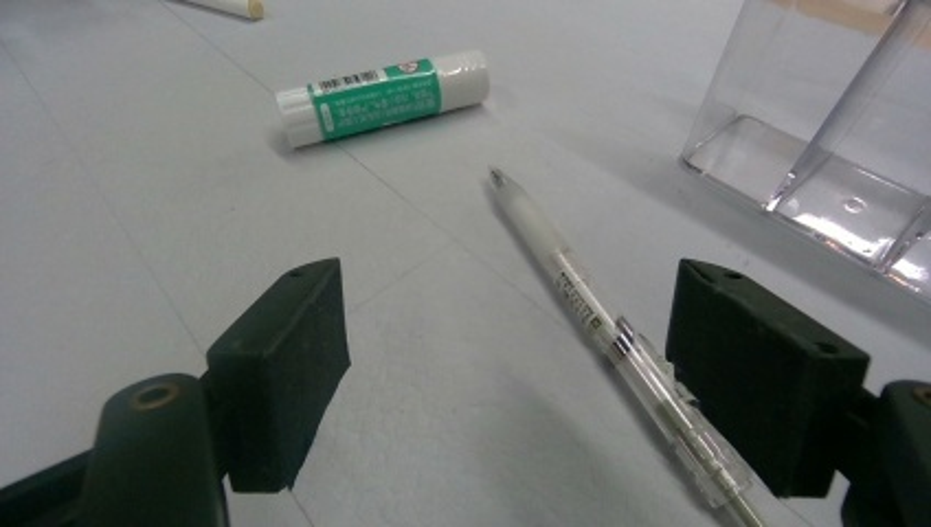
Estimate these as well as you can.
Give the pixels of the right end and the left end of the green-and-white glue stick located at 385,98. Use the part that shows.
489,74 and 277,122
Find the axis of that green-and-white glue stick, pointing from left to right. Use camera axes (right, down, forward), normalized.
[0.92, -0.30, 0.25]
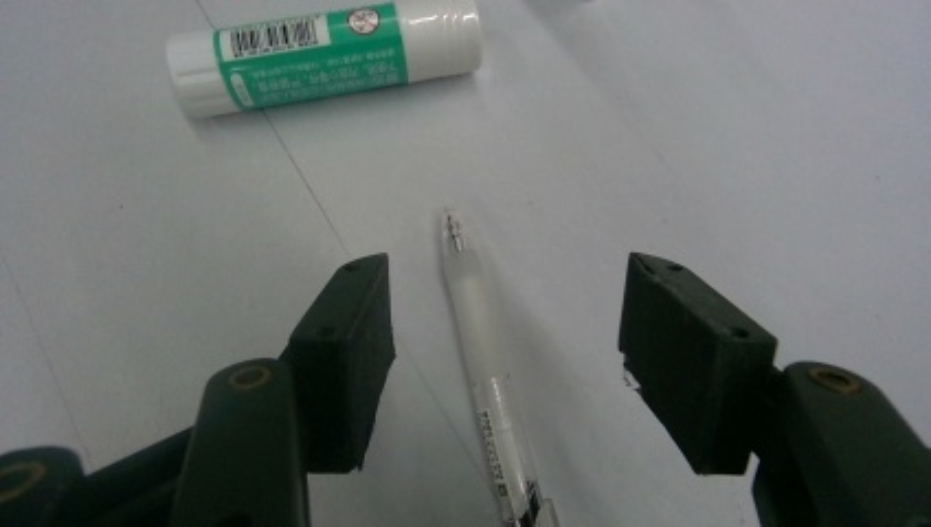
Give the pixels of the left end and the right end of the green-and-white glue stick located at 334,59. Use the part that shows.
169,78 and 481,43
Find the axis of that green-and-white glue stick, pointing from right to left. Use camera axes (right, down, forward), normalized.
[-0.98, 0.16, -0.12]
